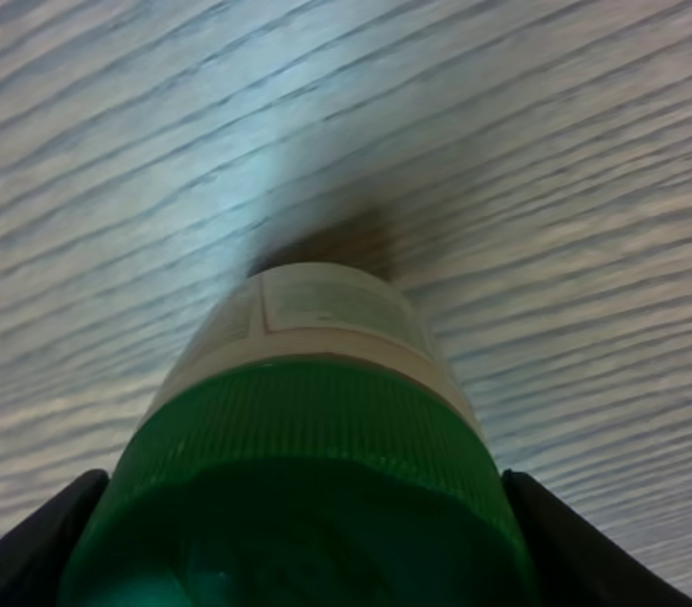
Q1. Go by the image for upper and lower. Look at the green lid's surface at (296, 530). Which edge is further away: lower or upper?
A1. lower

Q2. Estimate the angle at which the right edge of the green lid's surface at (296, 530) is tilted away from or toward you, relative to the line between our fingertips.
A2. away by 3°

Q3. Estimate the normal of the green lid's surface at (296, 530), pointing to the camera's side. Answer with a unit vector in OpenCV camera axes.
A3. [0.10, 0.17, -0.98]

